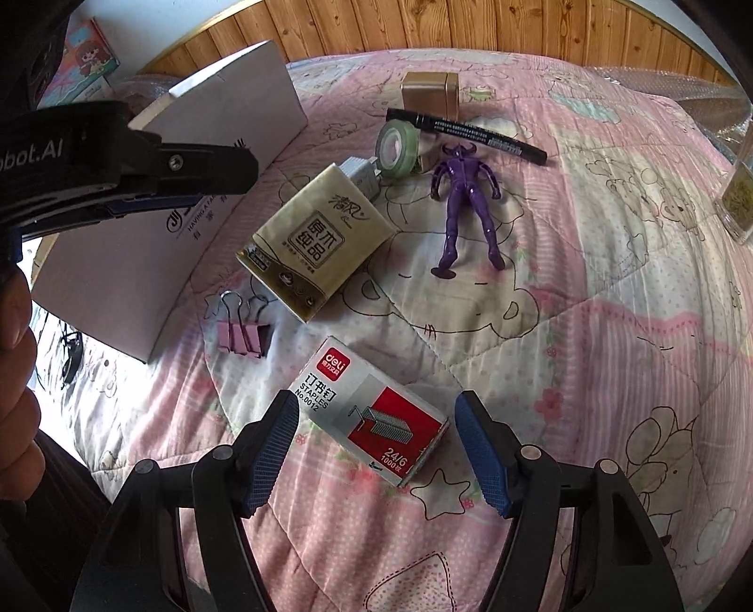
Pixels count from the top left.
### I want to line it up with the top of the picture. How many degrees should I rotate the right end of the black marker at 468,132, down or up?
turn it up by 16 deg

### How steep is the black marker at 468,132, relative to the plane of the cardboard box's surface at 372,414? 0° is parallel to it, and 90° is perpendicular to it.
15 deg

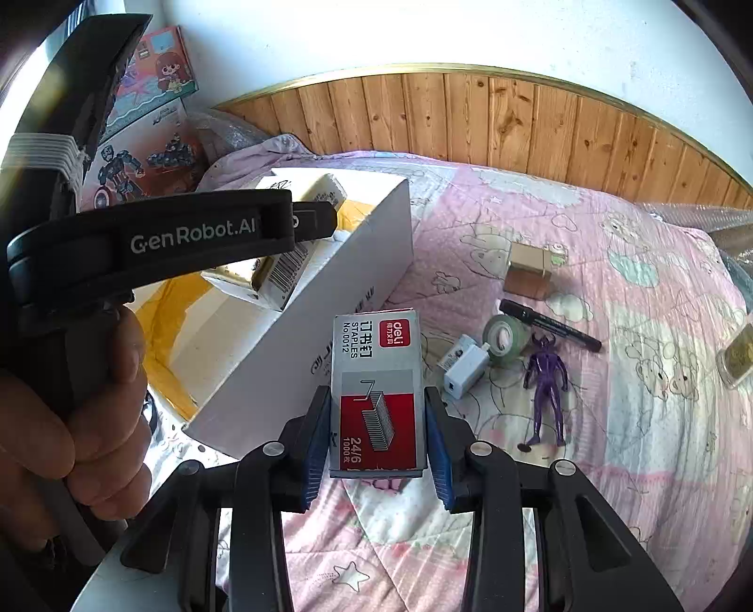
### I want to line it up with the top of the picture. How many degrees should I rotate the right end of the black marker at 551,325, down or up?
turn it up by 23 deg

